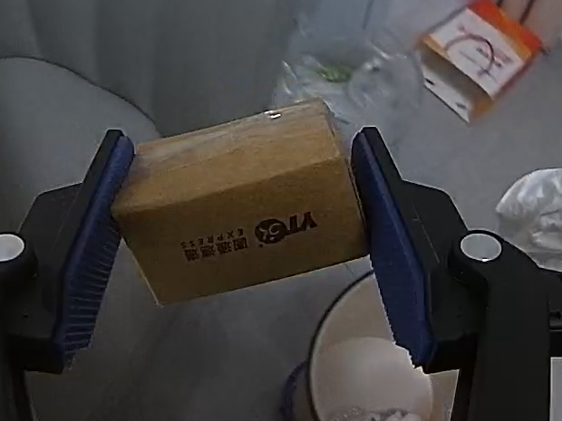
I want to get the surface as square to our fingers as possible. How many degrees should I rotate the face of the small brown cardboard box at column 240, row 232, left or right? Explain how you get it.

Normal (right, down, forward): [0.07, 0.57, -0.82]
Fingers: [-0.08, -0.60, 0.80]
Result: Turn it 1° right

